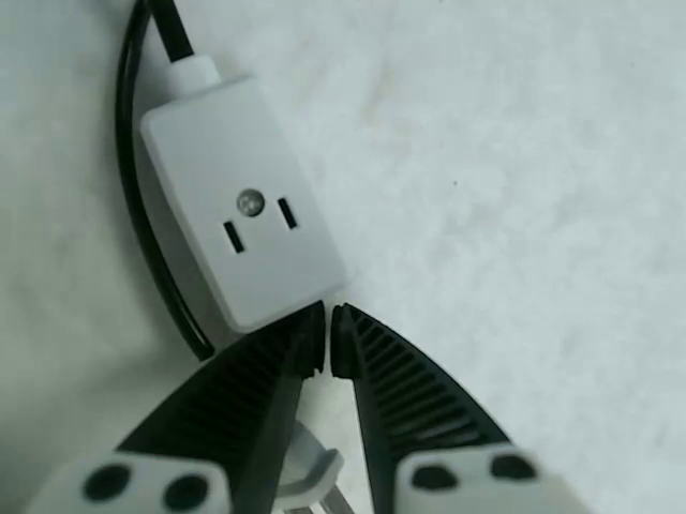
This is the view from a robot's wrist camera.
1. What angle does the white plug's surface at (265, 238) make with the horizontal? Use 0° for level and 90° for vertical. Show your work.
Normal (right, down, forward): [0.20, 0.02, -0.98]
Up: [0.18, 0.01, -0.98]
Result: 1 deg.
